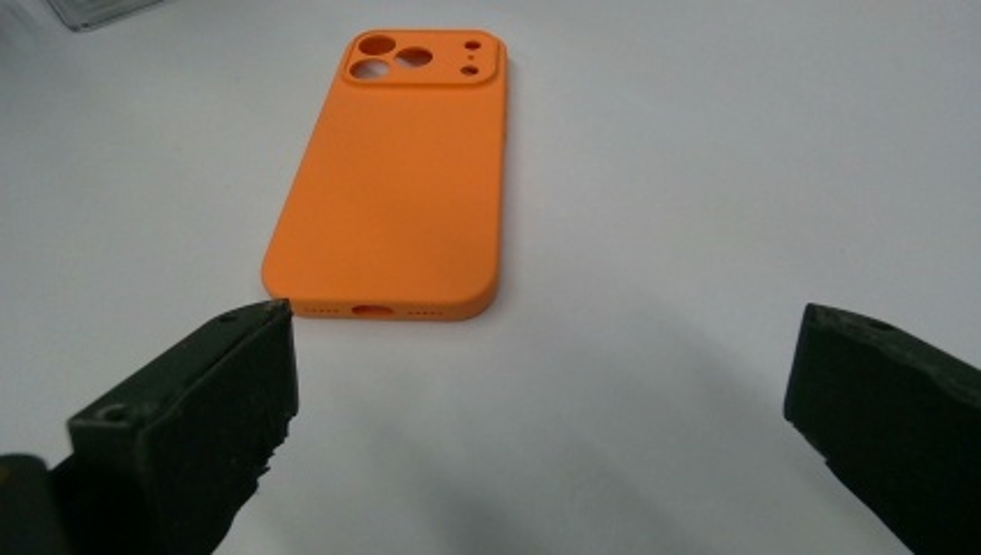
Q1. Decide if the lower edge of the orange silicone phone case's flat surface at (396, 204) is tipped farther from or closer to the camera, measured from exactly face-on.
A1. closer to the camera

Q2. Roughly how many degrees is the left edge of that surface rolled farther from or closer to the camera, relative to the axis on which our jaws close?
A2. 2° farther from the camera

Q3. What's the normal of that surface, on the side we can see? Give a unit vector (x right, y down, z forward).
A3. (-0.02, -0.58, -0.82)

